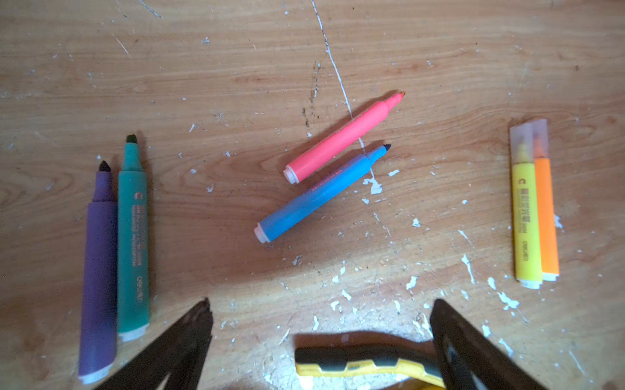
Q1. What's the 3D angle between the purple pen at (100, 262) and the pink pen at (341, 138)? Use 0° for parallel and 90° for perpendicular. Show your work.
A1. Ends: lower (96, 381); upper (103, 161)
Axis, upper to lower (right, down, forward): x=0.12, y=0.99, z=-0.12
Other ends: right (404, 92); left (286, 179)
Other axis, left to right: x=0.80, y=-0.58, z=0.18
Result: 60 deg.

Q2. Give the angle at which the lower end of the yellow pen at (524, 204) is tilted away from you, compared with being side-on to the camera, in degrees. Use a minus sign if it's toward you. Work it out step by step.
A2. Ends: lower (529, 288); upper (520, 124)
Axis, upper to lower (right, down, forward): x=-0.13, y=0.98, z=-0.16
Result: -11

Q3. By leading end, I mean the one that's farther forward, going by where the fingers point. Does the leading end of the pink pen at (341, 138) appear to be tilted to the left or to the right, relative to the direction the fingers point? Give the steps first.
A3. Ends: right (404, 92); left (286, 179)
Axis, left to right (right, down, forward): x=0.80, y=-0.58, z=0.18
Fingers: x=0.01, y=-0.48, z=0.88
Result: Right.

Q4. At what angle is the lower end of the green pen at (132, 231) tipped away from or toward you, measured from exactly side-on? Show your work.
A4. Ends: lower (133, 339); upper (132, 134)
Axis, upper to lower (right, down, forward): x=0.14, y=0.98, z=-0.13
Result: Toward by 4 deg.

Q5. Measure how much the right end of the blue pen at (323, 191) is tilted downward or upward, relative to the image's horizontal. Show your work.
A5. Ends: right (390, 144); left (257, 238)
Result: Up by 35 deg.

